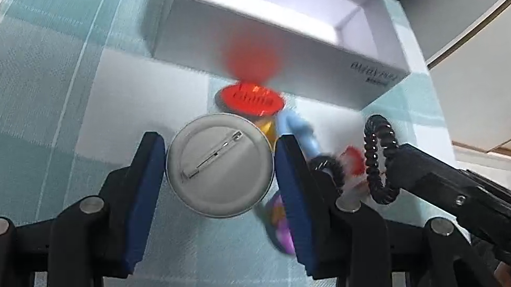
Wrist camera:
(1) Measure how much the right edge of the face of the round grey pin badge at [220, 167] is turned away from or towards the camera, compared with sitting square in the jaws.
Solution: 1° away
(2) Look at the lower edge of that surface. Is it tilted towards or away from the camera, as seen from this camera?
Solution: towards
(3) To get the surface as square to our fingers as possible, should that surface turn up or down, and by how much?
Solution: turn it 42° down
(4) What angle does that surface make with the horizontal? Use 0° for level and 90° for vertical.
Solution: 22°
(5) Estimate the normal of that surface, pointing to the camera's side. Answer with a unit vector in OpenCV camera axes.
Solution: x=0.14, y=-0.22, z=-0.97
